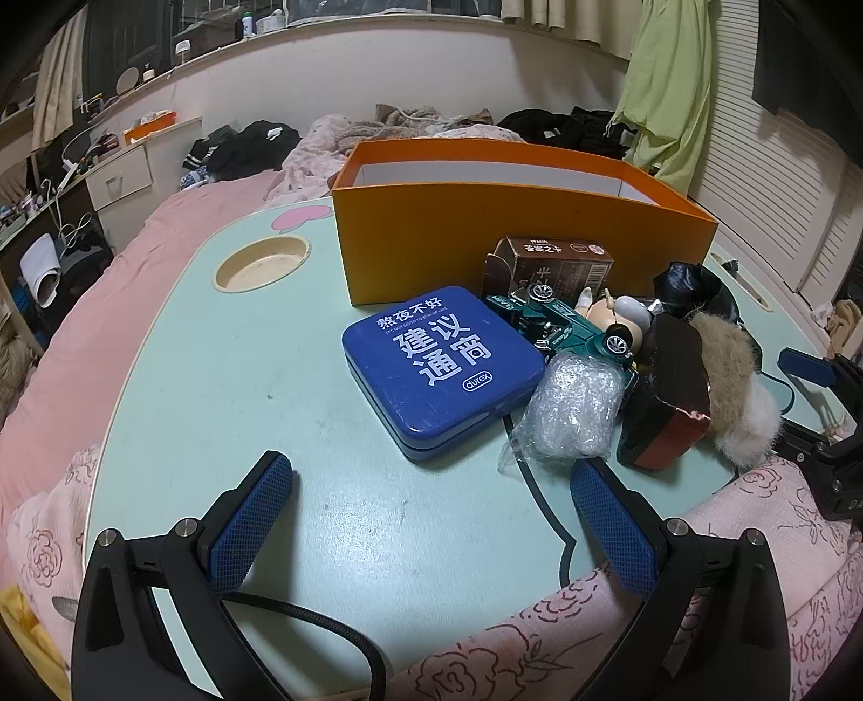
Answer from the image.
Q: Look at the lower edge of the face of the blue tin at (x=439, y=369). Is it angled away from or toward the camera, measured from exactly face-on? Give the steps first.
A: Normal (right, down, forward): x=-0.02, y=-0.67, z=-0.74
Result: toward the camera
